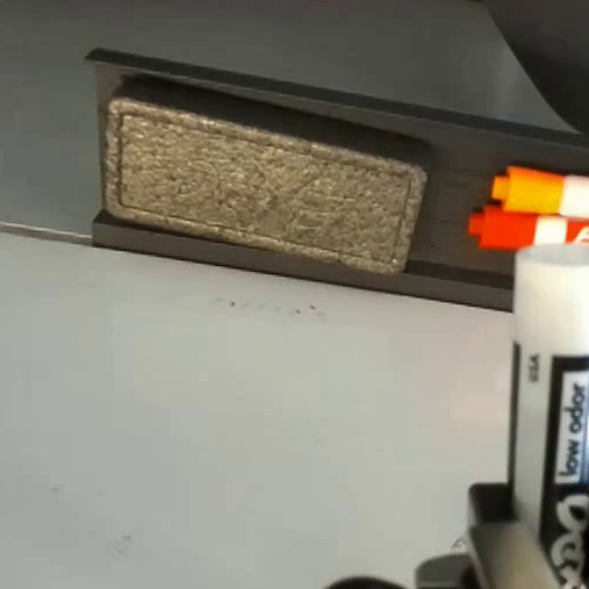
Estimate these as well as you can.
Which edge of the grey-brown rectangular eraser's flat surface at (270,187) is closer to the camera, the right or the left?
right

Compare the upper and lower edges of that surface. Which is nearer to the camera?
upper

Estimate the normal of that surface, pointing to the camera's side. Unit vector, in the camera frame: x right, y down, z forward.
(-0.13, 0.48, -0.87)

